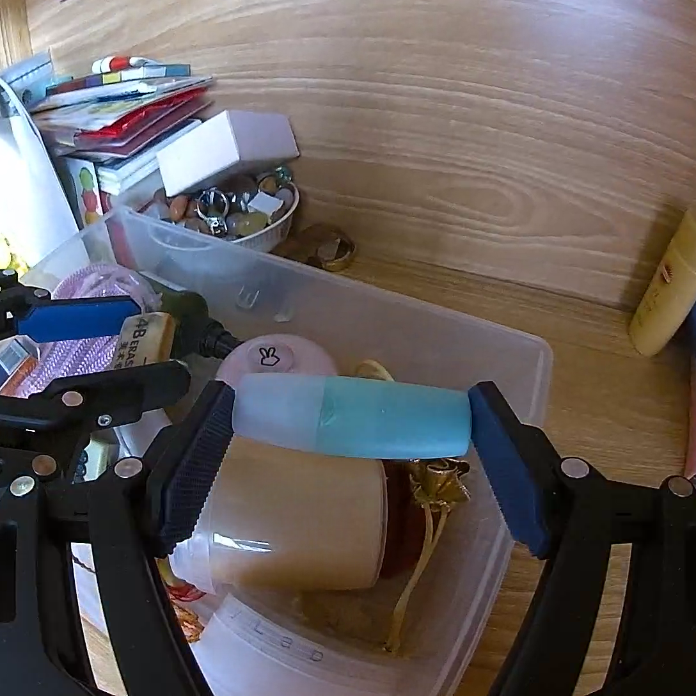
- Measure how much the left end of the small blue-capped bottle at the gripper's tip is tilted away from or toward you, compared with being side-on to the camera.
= 5° away
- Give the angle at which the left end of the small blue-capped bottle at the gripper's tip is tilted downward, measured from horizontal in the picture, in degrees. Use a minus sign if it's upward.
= -5
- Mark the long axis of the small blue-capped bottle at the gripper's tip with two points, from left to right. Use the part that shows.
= [230, 403] and [473, 426]
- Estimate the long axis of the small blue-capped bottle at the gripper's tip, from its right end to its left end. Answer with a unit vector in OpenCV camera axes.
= (-0.99, -0.08, 0.11)
